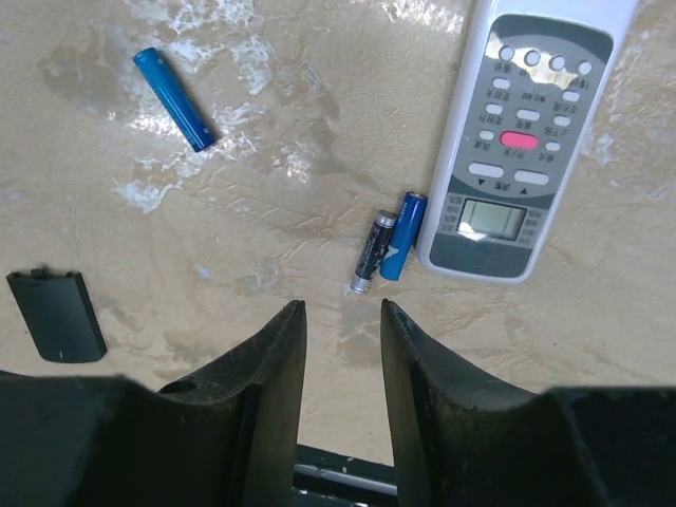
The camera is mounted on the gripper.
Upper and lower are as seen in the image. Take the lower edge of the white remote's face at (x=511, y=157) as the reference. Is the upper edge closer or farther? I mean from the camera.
closer
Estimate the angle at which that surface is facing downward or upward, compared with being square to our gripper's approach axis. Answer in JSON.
{"direction": "up", "degrees": 23}
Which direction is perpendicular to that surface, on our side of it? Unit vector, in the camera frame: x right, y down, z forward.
[-0.06, 0.44, -0.90]
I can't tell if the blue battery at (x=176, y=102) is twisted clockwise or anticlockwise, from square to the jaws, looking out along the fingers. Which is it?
anticlockwise
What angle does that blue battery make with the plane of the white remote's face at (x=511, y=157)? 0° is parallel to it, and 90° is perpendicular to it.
1 degree
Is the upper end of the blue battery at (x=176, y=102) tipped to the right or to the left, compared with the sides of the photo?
left
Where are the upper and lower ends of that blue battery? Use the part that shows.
(x=143, y=50) and (x=207, y=148)
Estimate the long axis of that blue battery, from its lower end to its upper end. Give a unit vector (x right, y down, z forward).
[-0.48, -0.81, -0.34]
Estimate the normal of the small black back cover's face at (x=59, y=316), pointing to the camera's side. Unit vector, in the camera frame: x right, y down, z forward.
[-0.03, 0.42, -0.91]
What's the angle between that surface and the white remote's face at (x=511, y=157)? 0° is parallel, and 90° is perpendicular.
2 degrees
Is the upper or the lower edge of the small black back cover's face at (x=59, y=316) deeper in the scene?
the lower edge
